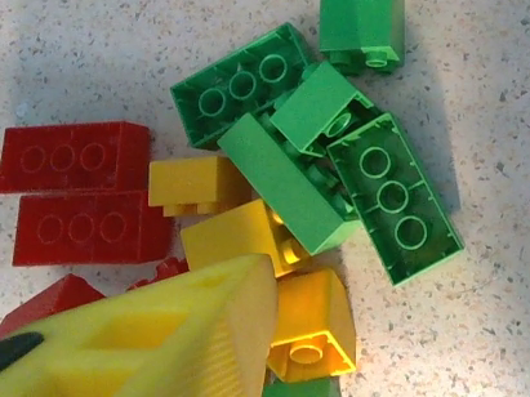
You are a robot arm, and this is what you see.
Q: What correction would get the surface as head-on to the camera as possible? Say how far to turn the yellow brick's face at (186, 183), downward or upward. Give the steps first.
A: Normal (right, down, forward): [-0.43, -0.01, -0.90]
Result: Turn it down by 3°
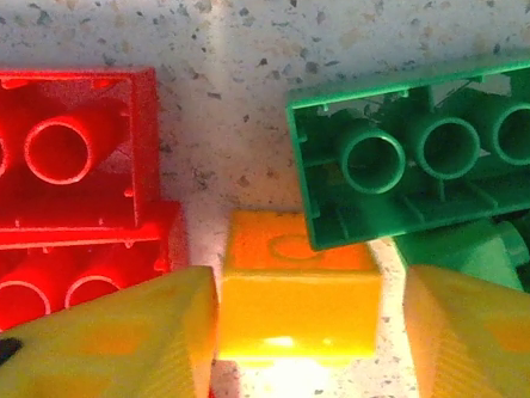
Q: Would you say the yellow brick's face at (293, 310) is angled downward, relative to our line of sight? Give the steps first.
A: Normal (right, down, forward): [-0.02, 0.32, -0.95]
Result: Yes
